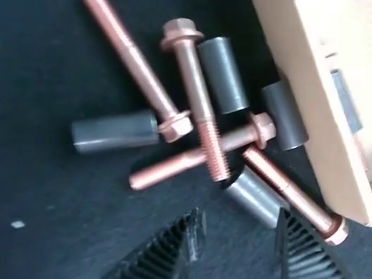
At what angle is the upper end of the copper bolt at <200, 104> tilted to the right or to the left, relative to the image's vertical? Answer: Left by 16°
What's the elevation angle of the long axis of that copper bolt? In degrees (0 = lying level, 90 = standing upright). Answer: 1°
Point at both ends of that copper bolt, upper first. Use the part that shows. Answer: <176, 19> and <221, 180>
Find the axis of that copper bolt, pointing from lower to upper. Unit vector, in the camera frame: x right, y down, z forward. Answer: [-0.28, -0.96, -0.03]
